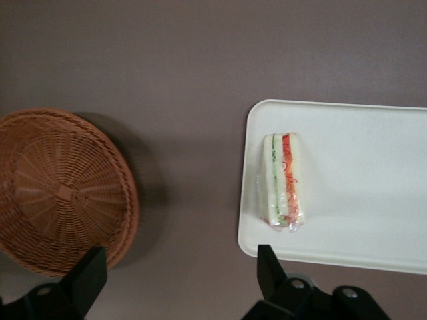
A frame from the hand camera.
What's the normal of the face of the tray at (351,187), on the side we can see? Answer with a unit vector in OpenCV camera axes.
[-0.12, 0.20, -0.97]
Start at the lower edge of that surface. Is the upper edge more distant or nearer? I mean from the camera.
nearer
